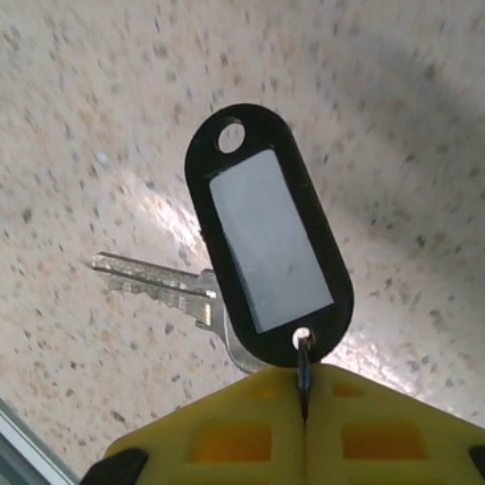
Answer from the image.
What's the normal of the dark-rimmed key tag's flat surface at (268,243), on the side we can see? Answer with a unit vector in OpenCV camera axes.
x=-0.34, y=-0.03, z=-0.94
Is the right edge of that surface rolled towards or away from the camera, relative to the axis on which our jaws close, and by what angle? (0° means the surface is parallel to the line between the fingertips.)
Towards by 13°.
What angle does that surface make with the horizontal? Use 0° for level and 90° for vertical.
12°.
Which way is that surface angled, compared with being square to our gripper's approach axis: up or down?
Up.
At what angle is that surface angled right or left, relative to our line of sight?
Left by 17°.
